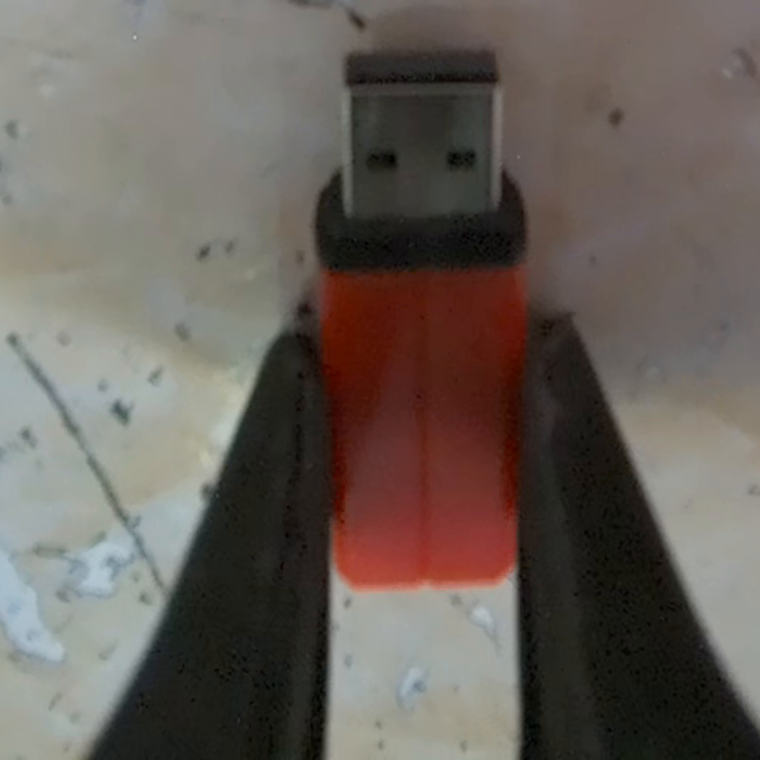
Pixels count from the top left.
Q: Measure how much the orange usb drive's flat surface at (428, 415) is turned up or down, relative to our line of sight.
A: 48° down
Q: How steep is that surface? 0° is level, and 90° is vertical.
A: 5°
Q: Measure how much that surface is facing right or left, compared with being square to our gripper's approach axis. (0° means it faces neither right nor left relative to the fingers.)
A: 2° right
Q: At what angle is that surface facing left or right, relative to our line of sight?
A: 3° right
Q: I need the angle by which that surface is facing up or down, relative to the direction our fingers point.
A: 8° up
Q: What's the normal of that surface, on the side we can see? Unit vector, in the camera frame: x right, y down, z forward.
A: (0.01, 0.72, -0.69)
